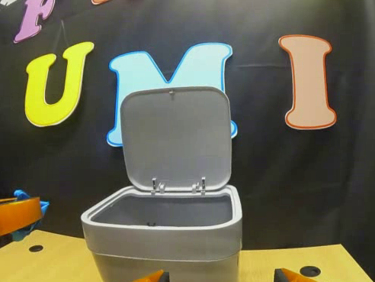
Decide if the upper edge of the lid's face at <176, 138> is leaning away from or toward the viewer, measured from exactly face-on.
Toward

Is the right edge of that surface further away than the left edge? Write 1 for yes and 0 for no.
0

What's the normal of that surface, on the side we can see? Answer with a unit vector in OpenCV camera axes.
[-0.13, 0.17, -0.98]

